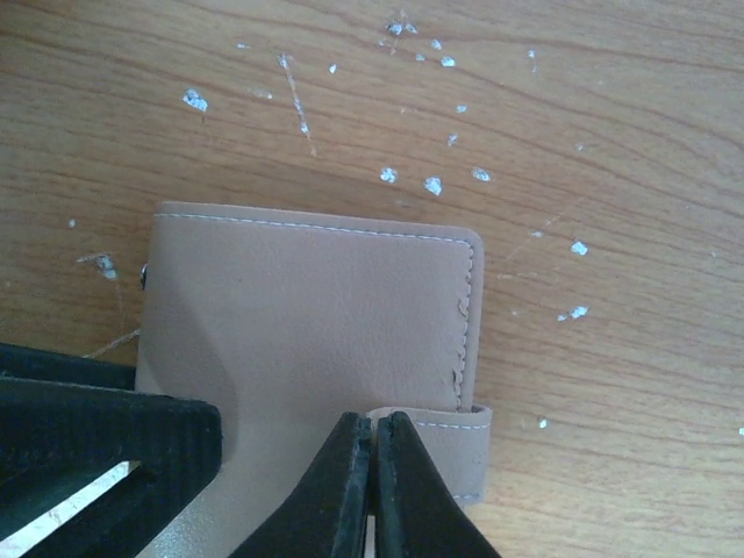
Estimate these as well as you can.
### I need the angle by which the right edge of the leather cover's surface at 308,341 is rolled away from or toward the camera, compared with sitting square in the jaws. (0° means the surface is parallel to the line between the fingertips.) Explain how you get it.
Normal (right, down, forward): (0.11, 0.01, -0.99)
Line between the fingertips: (1.00, -0.01, -0.02)
Result: 7 degrees away

